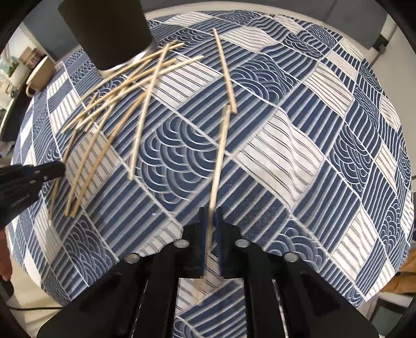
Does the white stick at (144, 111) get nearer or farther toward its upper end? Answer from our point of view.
farther

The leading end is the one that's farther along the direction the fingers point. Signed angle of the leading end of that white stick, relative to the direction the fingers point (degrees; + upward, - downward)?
64

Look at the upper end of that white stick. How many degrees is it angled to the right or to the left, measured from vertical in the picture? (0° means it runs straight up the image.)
15 degrees right

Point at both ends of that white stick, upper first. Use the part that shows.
(167, 46) and (130, 180)

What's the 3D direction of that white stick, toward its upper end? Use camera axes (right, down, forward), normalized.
x=0.06, y=-0.97, z=0.22

